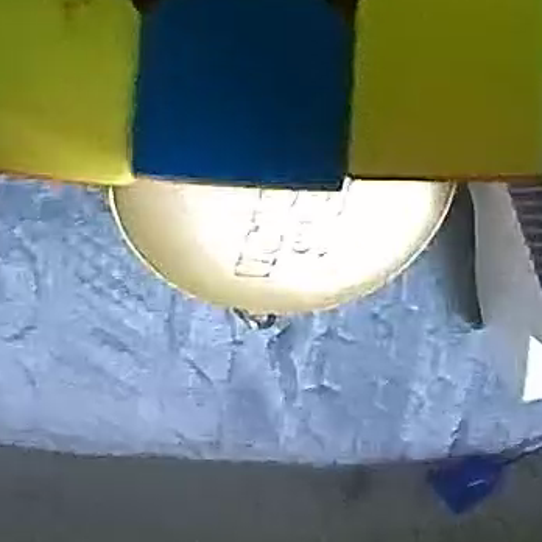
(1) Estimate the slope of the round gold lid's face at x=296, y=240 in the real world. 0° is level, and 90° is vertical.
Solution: 4°
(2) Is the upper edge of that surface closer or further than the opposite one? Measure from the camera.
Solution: closer
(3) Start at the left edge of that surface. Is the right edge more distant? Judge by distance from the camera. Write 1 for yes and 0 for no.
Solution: 1
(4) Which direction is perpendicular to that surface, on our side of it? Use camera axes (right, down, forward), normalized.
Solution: (0.12, 0.67, -0.73)
